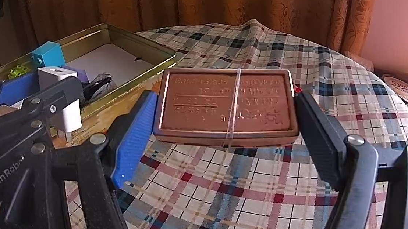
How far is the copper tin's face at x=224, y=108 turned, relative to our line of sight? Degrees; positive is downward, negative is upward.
-26
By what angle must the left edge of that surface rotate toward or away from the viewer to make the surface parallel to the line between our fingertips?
0°
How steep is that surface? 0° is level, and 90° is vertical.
21°
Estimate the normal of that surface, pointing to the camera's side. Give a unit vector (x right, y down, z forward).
[-0.08, -0.41, -0.91]
